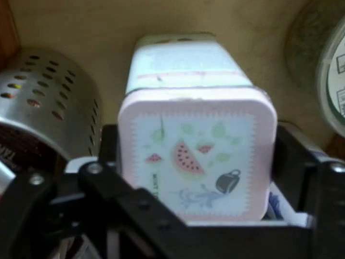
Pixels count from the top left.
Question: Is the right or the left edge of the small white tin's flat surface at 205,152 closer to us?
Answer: left

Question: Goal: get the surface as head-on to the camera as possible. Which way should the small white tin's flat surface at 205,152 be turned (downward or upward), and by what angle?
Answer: turn it 29 deg up

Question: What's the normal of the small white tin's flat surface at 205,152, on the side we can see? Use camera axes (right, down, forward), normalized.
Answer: [0.08, 0.43, -0.90]

